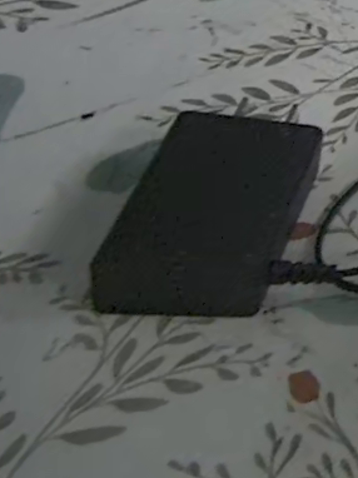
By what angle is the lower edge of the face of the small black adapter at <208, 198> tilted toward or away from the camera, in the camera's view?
Toward by 35°
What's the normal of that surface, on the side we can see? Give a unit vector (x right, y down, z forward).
(-0.04, -0.55, -0.83)
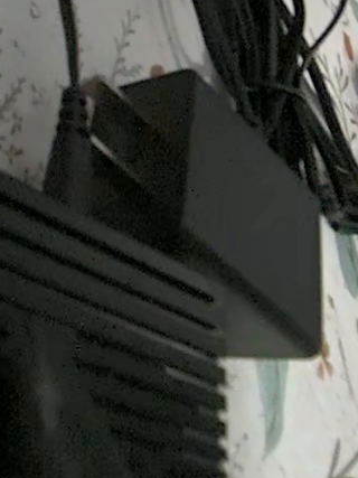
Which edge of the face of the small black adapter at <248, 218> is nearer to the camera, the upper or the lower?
Lower
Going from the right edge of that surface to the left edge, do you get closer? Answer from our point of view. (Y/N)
Y
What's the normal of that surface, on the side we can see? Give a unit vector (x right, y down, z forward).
(0.84, -0.07, -0.54)
